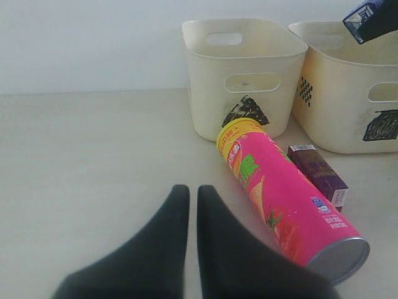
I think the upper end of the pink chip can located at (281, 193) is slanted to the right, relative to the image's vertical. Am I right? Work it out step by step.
Ends: upper (229, 122); lower (345, 279)
Result: No.
